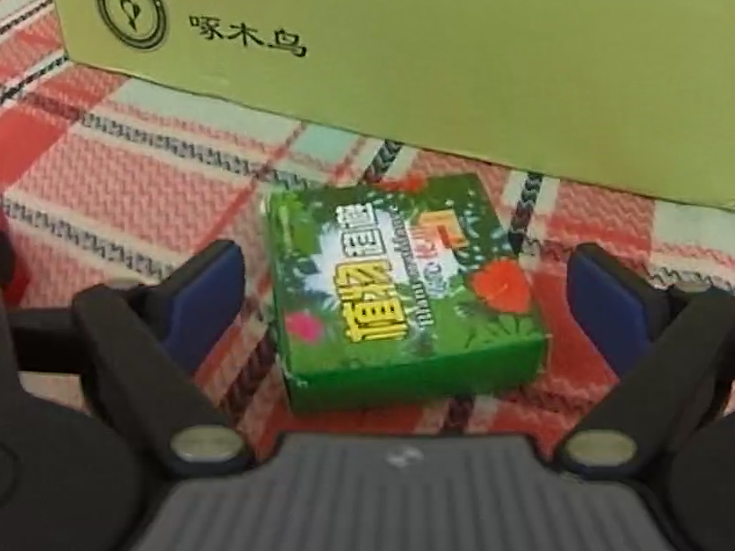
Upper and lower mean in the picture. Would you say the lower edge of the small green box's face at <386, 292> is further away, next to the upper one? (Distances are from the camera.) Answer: No
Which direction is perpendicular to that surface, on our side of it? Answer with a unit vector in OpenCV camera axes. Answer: (0.02, -0.62, -0.78)
